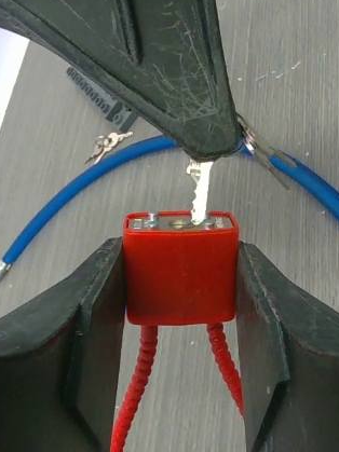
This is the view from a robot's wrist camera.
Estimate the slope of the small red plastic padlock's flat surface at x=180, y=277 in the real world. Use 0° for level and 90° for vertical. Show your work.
Normal (right, down, forward): (-0.02, 0.30, -0.95)
Up: (-0.65, -0.32, -0.69)
Result: 55°
